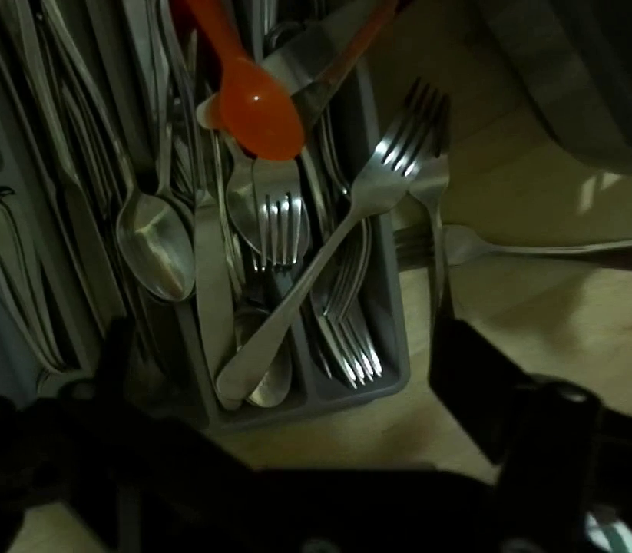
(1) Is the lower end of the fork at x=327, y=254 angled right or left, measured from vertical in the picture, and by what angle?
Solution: left by 36°
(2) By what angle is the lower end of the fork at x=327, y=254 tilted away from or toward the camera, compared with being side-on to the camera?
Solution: away by 11°
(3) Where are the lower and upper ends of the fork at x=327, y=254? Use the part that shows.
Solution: x=224, y=397 and x=443, y=94
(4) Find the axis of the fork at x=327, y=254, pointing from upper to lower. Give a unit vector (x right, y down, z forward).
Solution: x=-0.56, y=0.80, z=0.21
